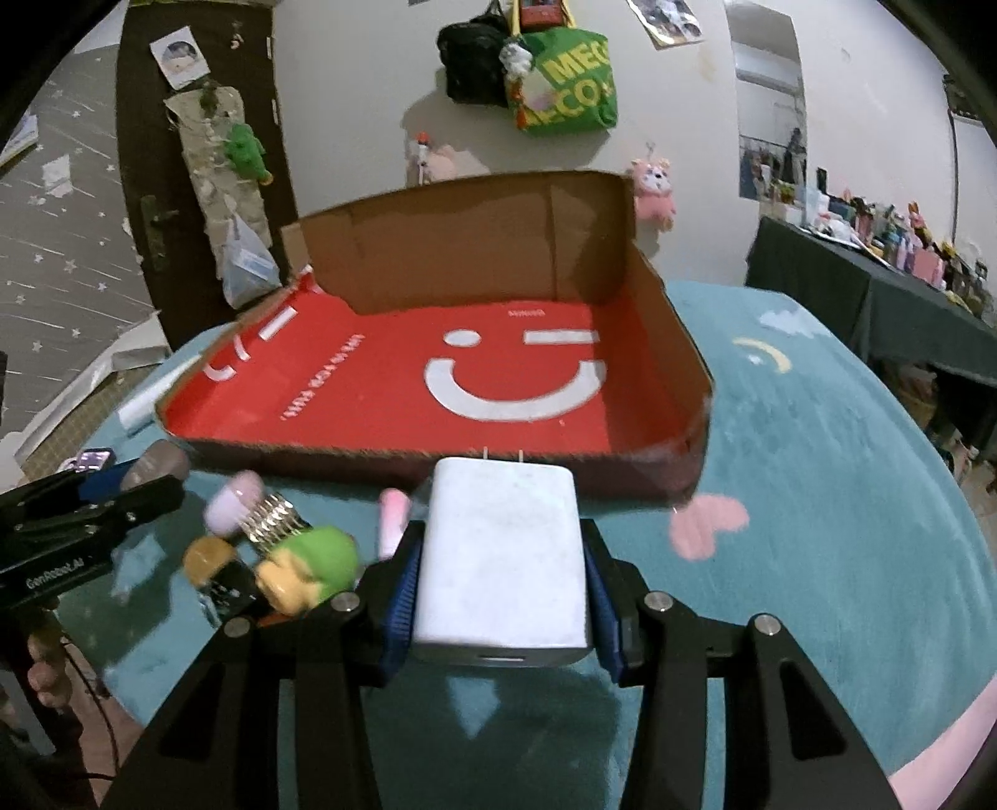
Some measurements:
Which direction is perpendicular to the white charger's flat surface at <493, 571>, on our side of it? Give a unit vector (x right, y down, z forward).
(0.11, -0.76, -0.64)
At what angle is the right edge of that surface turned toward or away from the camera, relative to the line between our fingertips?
away from the camera by 6°
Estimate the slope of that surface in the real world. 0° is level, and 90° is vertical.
12°
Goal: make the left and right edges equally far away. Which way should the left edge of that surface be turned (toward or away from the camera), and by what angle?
turn it away from the camera by 7°
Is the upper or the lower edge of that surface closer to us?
the lower edge
